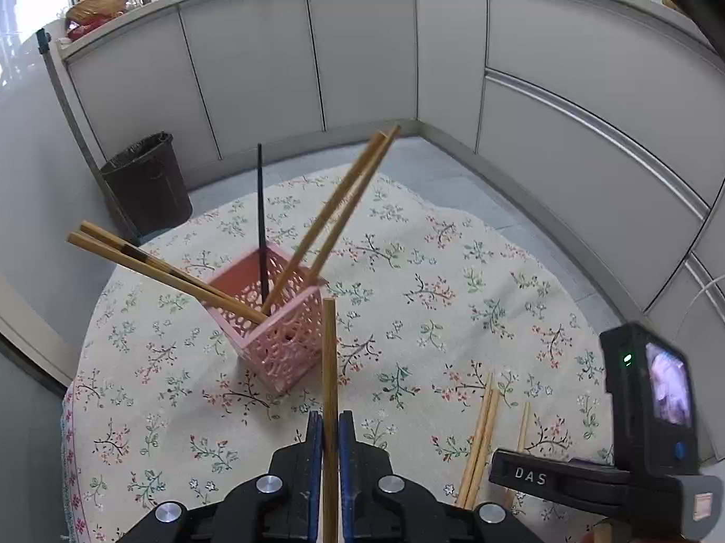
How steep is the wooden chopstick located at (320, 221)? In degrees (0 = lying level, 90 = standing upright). 53 deg
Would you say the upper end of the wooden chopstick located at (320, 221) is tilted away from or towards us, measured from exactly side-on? towards
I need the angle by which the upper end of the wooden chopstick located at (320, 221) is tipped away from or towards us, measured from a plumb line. 1 deg away
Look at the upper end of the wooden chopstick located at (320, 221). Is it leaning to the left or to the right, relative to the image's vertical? right
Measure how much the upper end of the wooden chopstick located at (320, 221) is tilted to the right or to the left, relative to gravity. 37 deg right
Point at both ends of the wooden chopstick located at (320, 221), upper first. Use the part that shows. (382, 133) and (263, 312)
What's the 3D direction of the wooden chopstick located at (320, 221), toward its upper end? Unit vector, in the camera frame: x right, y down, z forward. (0.56, -0.67, -0.48)
